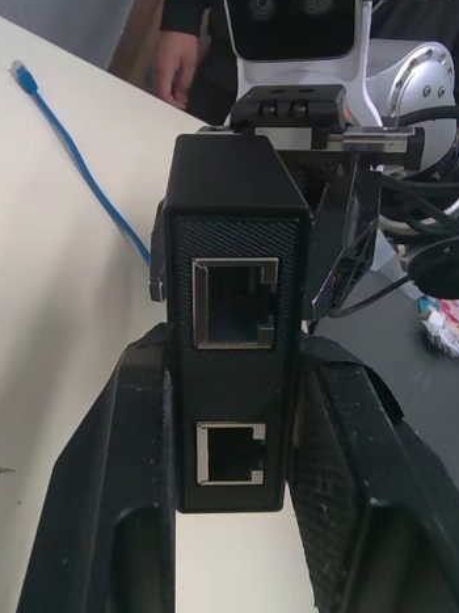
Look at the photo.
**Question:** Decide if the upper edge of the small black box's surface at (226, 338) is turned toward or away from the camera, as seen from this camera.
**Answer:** toward the camera

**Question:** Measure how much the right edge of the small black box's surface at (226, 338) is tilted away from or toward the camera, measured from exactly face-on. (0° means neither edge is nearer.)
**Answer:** 0 degrees

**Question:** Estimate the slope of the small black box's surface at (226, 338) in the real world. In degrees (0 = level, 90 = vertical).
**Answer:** 71 degrees

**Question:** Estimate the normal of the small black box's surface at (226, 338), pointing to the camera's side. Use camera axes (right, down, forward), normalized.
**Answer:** [0.01, 0.29, -0.96]

